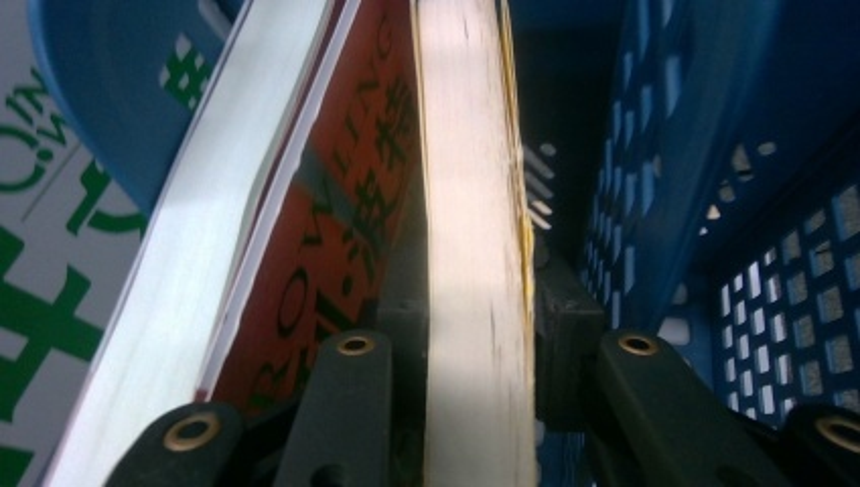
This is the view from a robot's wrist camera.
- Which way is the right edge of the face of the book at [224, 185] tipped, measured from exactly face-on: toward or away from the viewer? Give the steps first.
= Normal (right, down, forward): [-0.16, -0.39, -0.91]
Result: Toward the viewer
